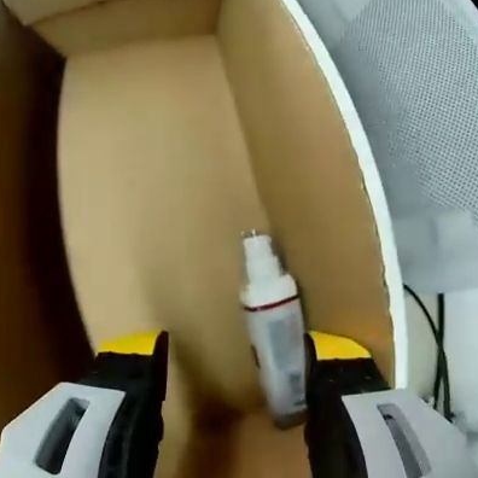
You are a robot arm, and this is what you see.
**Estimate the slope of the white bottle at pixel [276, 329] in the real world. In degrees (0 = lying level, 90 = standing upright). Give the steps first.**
Ends: upper [259, 230]; lower [289, 426]
Axis, lower to upper (right, down, forward): (-0.16, -0.98, 0.08)
Up: (0.25, -0.07, -0.96)
Result: 3°.

